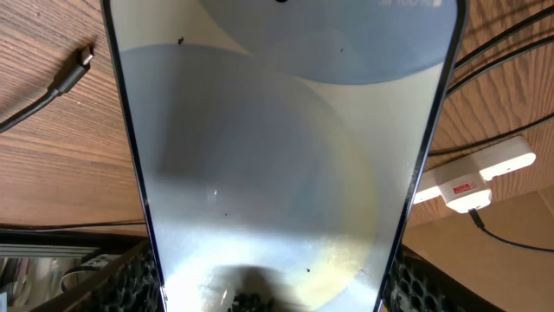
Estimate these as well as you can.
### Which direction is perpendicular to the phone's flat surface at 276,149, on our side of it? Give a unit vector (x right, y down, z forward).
(-0.05, 0.42, -0.91)

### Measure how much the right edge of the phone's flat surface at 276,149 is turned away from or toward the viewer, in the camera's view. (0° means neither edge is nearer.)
3° toward the viewer

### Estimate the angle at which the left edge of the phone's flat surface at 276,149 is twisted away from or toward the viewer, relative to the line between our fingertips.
3° away from the viewer

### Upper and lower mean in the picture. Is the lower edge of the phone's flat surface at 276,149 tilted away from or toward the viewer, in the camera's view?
away from the viewer

